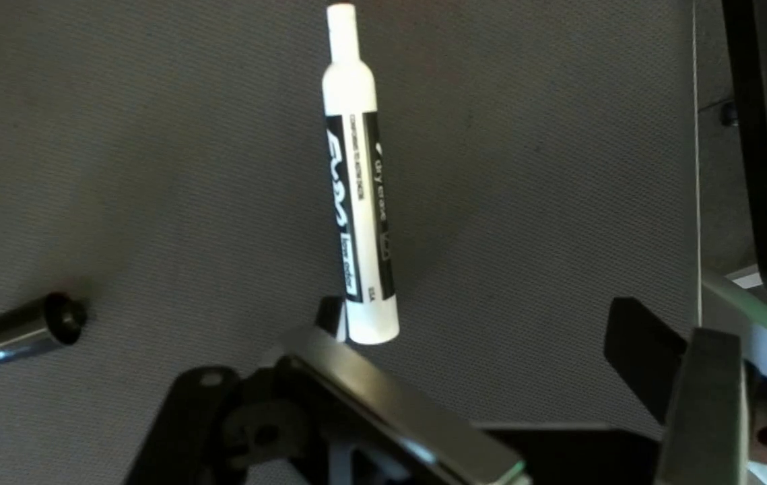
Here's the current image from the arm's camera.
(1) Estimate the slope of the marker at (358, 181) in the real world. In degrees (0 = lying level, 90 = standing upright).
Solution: 3 deg
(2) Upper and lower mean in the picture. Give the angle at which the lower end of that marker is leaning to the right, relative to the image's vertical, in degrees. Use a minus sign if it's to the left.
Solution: 5
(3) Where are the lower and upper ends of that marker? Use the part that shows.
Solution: (372, 345) and (342, 3)
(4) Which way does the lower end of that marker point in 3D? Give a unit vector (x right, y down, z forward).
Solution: (0.08, 0.98, 0.20)
